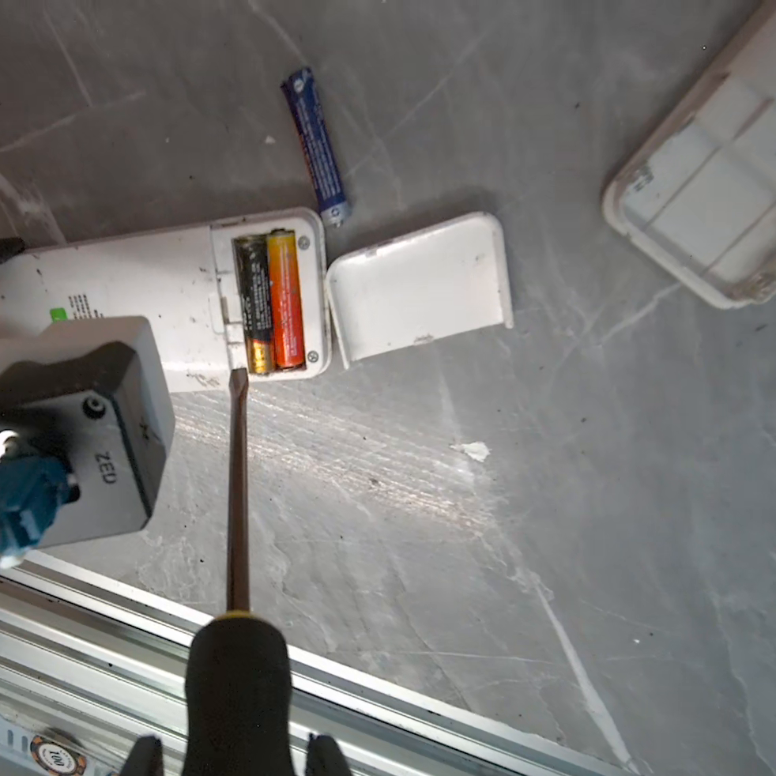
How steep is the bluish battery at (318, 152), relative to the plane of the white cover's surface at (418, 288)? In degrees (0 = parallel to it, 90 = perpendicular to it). 5°
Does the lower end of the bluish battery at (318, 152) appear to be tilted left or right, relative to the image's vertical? right
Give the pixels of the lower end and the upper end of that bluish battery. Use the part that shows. (339, 225) and (295, 71)
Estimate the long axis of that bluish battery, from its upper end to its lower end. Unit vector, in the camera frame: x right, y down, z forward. [0.28, 0.90, 0.32]
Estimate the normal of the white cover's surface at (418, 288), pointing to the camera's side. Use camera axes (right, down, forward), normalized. [0.00, 0.25, -0.97]
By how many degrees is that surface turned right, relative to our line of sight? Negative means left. 3
